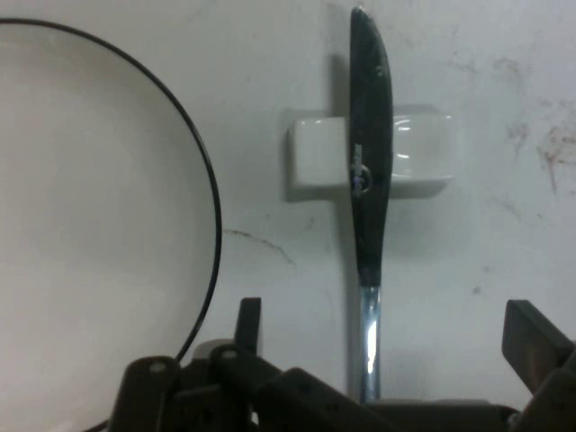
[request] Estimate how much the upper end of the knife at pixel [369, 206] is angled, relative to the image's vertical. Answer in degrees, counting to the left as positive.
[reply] 0
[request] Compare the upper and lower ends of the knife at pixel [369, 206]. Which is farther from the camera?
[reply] lower
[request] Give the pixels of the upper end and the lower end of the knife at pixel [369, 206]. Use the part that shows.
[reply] [369, 6] and [371, 403]
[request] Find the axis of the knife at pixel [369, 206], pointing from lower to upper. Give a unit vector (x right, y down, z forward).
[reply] [-0.03, -0.99, -0.14]
